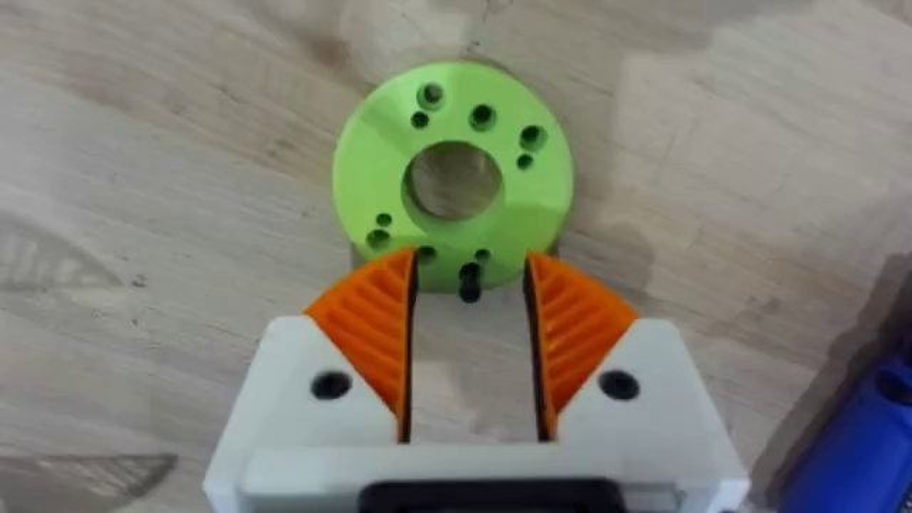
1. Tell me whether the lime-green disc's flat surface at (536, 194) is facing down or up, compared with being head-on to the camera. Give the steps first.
Normal (right, down, forward): [0.00, 0.43, -0.90]
Result: down
